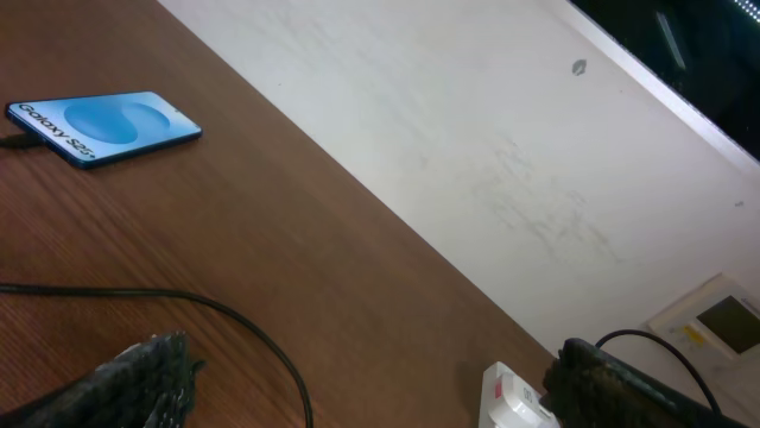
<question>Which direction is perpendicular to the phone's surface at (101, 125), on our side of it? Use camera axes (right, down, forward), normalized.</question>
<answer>x=0.59, y=-0.71, z=-0.40</answer>
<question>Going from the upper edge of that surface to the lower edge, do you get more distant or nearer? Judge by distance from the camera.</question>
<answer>Nearer</answer>
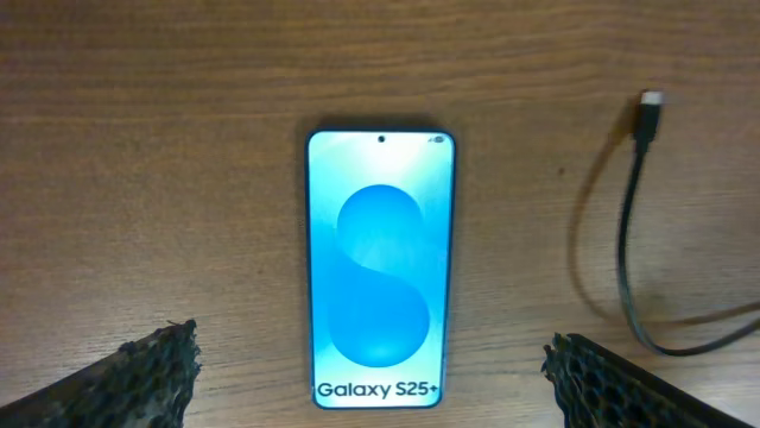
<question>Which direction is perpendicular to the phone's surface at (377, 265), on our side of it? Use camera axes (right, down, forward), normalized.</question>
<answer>x=0.04, y=0.21, z=-0.98</answer>
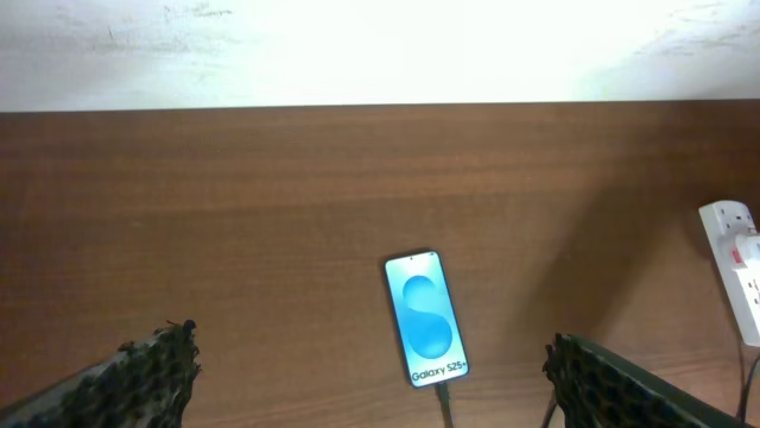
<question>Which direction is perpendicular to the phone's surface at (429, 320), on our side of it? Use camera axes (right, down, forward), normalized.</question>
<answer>x=0.11, y=-0.30, z=-0.95</answer>
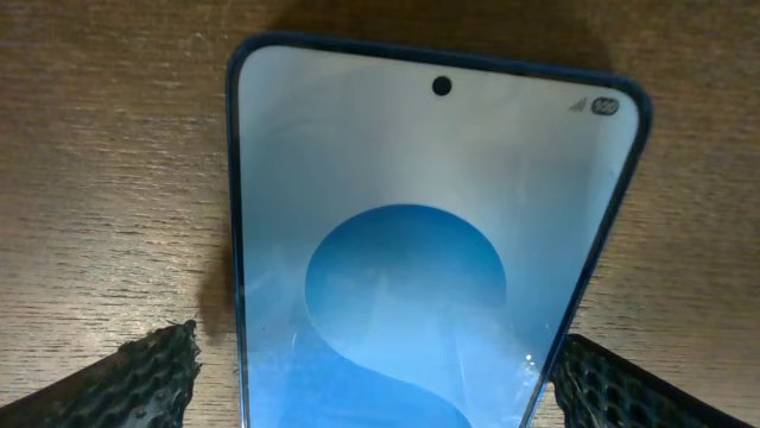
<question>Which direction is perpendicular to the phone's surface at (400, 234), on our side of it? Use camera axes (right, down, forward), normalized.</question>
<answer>x=-0.03, y=0.39, z=-0.92</answer>
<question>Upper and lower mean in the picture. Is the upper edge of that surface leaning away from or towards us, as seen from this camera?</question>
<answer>Towards us</answer>
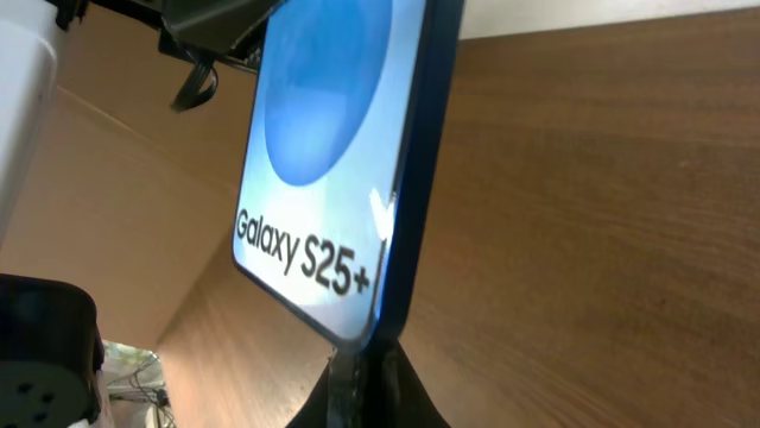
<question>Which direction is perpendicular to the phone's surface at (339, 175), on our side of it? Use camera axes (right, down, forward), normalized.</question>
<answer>x=-0.76, y=-0.12, z=-0.64</answer>
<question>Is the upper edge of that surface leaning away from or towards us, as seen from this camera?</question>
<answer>Away from us</answer>
